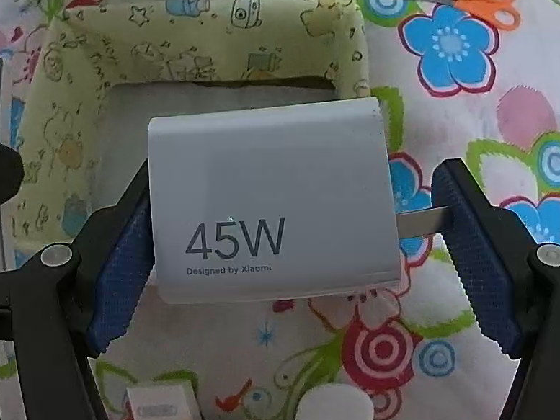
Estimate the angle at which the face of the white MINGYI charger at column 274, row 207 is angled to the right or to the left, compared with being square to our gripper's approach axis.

0°

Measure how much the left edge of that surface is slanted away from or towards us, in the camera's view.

3° away

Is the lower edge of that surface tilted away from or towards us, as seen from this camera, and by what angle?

1° away

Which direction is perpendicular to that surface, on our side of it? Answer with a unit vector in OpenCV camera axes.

(-0.04, 0.03, -1.00)

